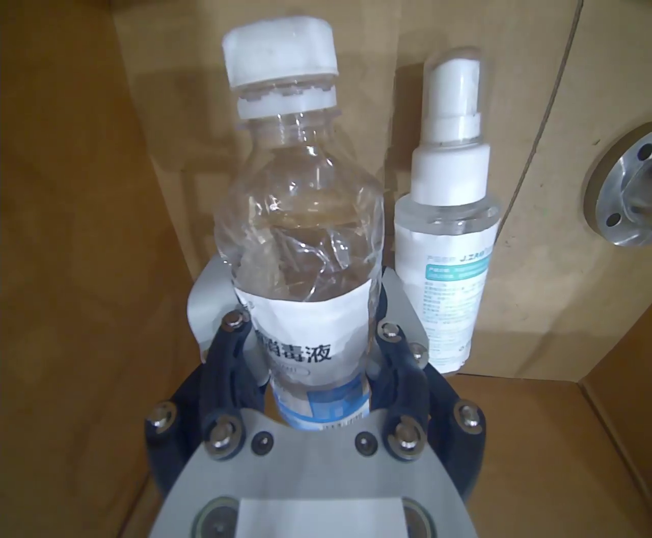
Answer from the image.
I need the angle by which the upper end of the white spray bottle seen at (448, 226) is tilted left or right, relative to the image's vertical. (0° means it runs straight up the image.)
right by 2 deg
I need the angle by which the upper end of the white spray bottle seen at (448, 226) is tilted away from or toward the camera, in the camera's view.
toward by 18 deg
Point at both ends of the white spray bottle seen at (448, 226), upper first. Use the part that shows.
(449, 56) and (440, 372)
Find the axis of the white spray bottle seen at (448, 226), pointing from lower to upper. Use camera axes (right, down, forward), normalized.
[-0.14, -0.93, -0.35]
